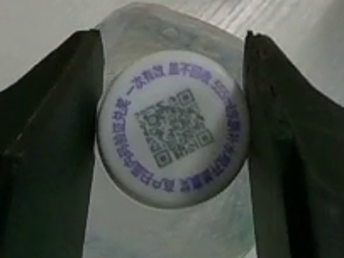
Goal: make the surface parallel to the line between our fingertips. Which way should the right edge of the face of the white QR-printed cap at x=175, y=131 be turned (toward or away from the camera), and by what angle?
Turn it toward the camera by 6°.
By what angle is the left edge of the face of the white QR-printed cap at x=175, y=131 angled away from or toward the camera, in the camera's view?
Toward by 4°.
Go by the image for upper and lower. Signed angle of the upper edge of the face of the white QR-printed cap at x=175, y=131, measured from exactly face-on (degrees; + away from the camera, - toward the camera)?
7
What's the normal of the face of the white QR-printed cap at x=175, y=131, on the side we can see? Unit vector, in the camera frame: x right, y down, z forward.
x=0.06, y=-0.13, z=-0.99
